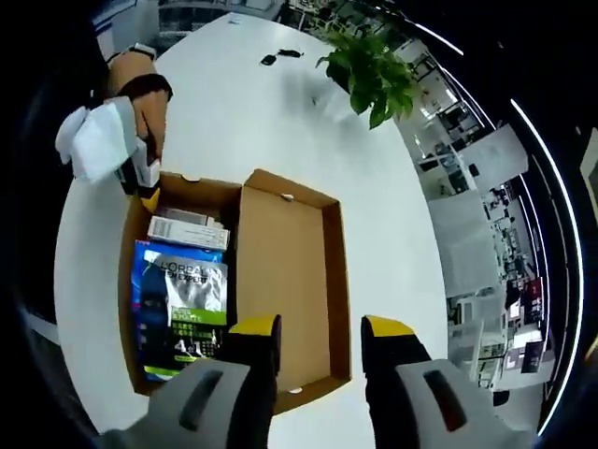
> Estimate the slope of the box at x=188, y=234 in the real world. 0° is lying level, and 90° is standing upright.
1 degree
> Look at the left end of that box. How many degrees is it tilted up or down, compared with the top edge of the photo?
up by 10 degrees
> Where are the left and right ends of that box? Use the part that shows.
x=148, y=226 and x=228, y=241
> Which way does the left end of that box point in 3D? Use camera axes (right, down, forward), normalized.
[-0.88, -0.18, -0.44]
